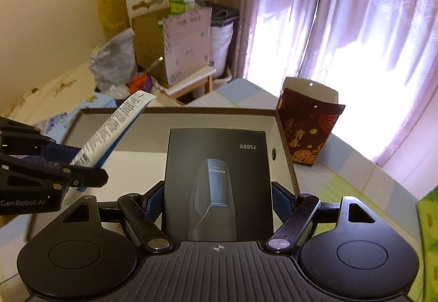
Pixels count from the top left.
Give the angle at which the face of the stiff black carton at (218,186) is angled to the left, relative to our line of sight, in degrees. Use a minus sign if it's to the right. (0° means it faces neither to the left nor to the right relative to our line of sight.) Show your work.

Normal (right, down, forward): x=0.04, y=-0.41, z=-0.91
Result: -2

